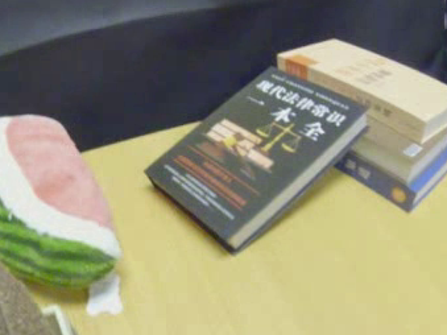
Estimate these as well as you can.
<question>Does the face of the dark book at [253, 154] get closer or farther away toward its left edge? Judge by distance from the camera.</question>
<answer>farther away</answer>
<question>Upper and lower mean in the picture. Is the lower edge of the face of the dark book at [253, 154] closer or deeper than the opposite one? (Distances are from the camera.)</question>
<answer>closer</answer>
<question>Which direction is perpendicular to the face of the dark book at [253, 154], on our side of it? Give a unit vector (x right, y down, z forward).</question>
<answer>[-0.24, -0.60, -0.76]</answer>
